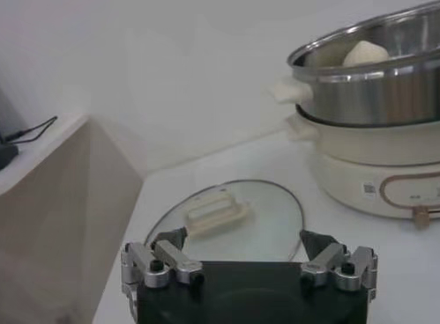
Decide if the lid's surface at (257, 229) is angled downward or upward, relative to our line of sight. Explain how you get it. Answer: Normal (right, down, forward): x=-0.32, y=-0.83, z=-0.45
Result: up
